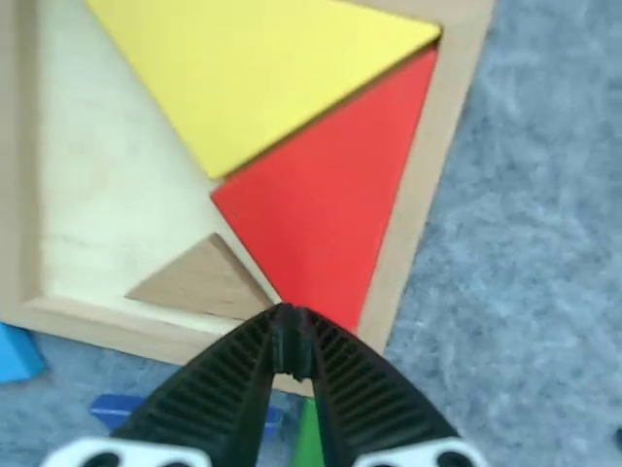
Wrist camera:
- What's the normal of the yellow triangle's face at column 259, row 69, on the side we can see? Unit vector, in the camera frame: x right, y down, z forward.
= x=-0.12, y=0.32, z=-0.94
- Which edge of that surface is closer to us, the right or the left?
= the right edge
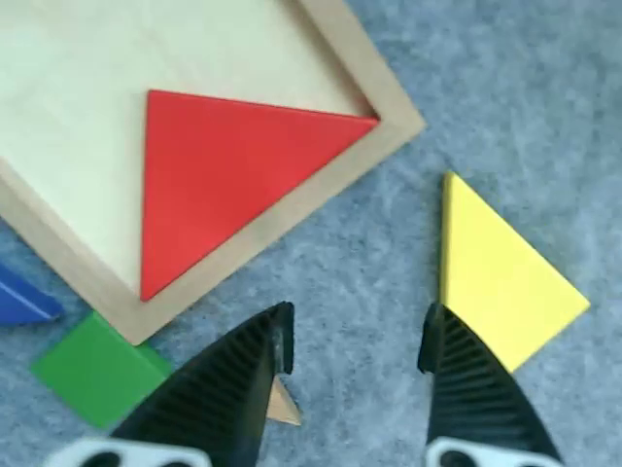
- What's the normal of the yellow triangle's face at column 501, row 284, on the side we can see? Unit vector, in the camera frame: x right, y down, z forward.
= x=-0.03, y=0.23, z=-0.97
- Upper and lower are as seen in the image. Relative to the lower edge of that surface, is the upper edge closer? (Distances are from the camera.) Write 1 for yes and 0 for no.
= 1
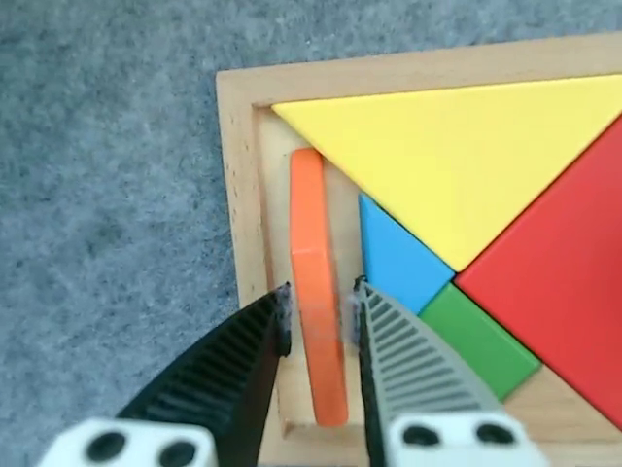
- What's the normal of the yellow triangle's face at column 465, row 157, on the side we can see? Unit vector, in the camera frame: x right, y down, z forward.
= x=-0.10, y=0.17, z=-0.98
